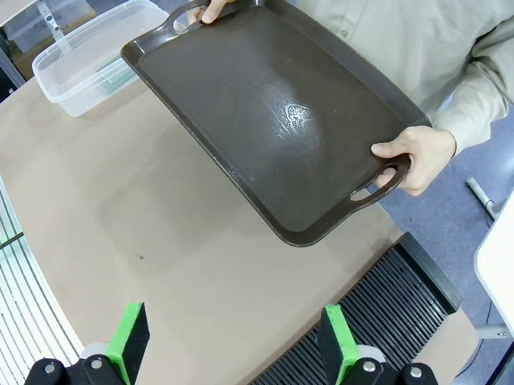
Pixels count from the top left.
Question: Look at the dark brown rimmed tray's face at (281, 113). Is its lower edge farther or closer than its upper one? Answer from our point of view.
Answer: closer

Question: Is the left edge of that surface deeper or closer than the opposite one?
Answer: closer

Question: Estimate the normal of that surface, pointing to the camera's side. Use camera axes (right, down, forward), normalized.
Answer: (0.08, -0.37, -0.93)

